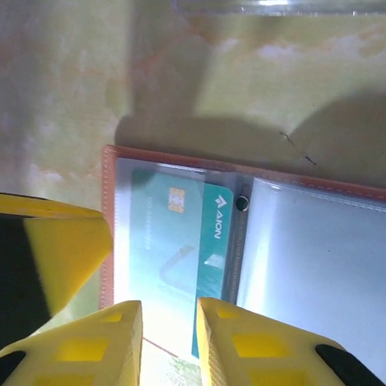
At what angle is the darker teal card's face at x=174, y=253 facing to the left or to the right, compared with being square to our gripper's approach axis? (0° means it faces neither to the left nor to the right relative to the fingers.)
37 degrees left
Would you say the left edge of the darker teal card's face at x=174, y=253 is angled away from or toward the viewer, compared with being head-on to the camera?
Away
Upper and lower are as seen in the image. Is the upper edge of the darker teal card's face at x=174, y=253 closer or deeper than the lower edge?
Closer
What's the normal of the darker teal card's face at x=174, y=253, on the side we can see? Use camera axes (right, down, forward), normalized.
[-0.53, 0.17, -0.83]
